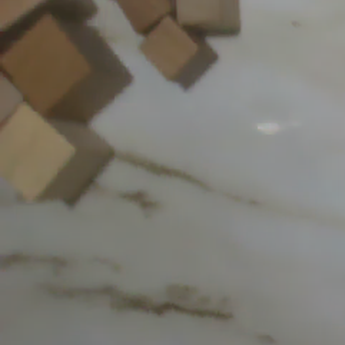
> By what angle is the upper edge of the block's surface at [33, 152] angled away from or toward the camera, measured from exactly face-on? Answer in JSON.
{"direction": "toward", "degrees": 2}
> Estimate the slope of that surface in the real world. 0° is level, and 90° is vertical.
1 deg.
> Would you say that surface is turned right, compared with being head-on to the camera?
No.
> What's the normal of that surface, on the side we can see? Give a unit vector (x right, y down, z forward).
(-0.47, 0.04, -0.88)
